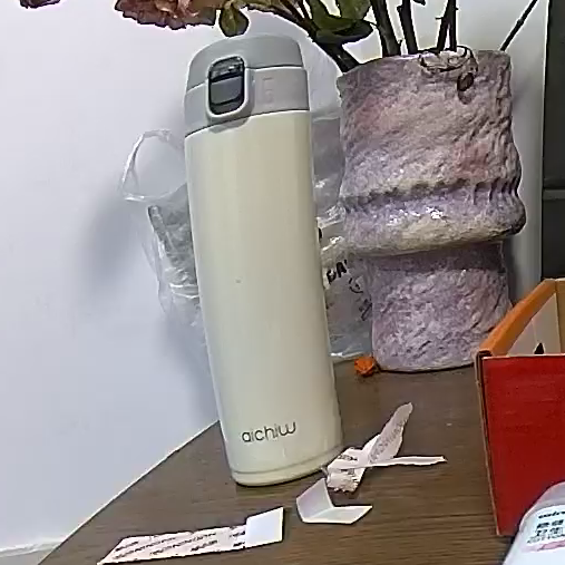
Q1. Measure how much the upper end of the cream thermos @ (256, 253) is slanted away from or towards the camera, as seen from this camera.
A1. 4° towards the camera

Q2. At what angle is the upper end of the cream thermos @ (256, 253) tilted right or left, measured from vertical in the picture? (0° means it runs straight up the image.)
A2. 6° left

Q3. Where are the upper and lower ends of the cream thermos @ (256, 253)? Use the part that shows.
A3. (242, 26) and (292, 482)

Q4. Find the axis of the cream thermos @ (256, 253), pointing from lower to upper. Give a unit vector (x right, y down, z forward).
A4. [-0.17, -0.98, -0.10]

